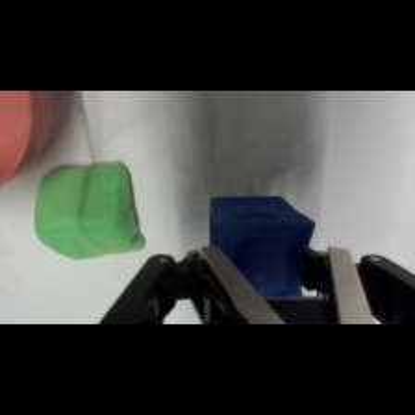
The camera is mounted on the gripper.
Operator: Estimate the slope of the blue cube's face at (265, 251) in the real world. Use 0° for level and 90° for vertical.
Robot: 4 degrees
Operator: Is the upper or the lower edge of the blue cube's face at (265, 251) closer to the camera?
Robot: Upper
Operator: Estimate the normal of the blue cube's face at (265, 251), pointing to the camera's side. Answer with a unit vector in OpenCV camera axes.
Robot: [0.05, 0.26, -0.96]
